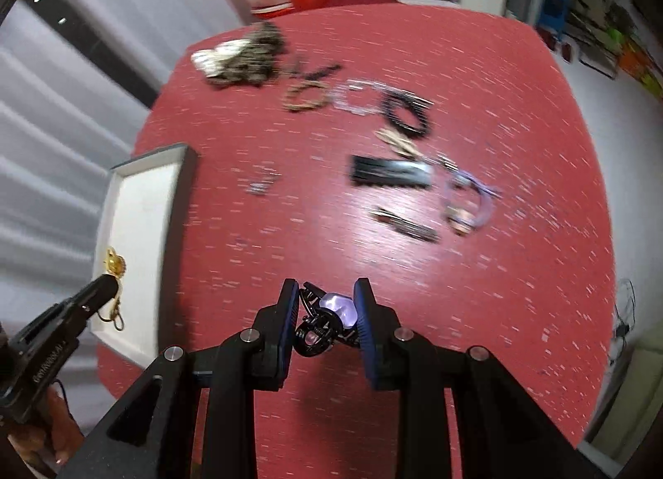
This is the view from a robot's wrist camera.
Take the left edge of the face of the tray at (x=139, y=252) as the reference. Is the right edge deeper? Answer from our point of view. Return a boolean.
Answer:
False
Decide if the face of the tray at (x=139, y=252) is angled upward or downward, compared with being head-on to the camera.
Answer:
Up.
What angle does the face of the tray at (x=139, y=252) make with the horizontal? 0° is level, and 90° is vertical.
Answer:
0°.
